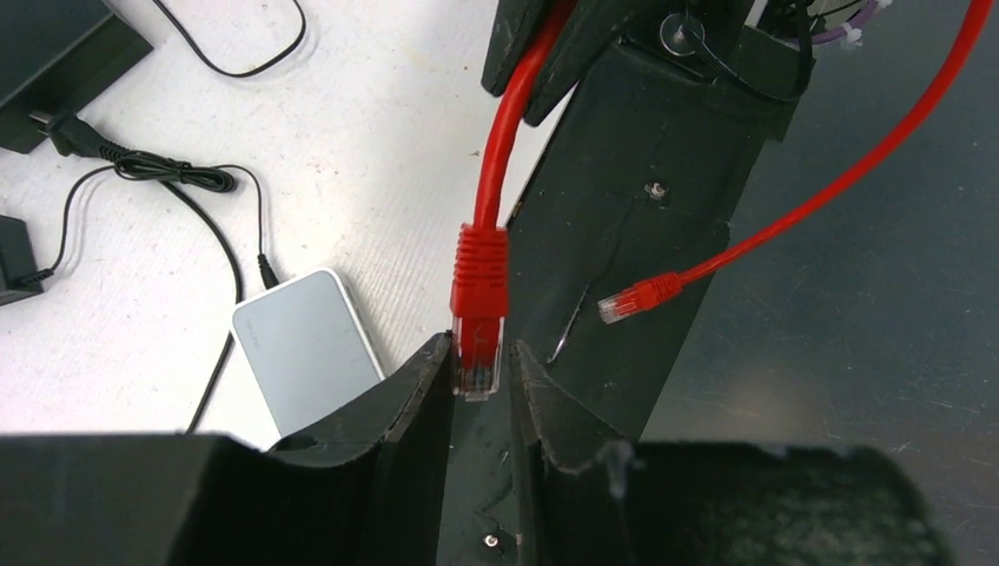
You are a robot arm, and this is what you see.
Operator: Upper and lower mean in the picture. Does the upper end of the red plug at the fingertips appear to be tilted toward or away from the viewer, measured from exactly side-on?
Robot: toward the viewer
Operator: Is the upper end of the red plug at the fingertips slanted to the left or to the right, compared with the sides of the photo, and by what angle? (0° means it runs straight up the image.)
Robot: to the right by 1°
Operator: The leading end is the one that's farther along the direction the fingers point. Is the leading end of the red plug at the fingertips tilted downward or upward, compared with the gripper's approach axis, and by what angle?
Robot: upward by 49°
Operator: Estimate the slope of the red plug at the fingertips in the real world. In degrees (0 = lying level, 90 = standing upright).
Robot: 15°
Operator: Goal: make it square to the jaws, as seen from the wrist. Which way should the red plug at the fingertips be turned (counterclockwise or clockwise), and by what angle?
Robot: turn it counterclockwise by 2°
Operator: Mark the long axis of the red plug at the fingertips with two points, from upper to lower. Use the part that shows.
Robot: x=481, y=225 and x=477, y=400
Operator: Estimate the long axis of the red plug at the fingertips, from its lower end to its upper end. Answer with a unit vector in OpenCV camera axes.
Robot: (0.03, -0.99, -0.16)
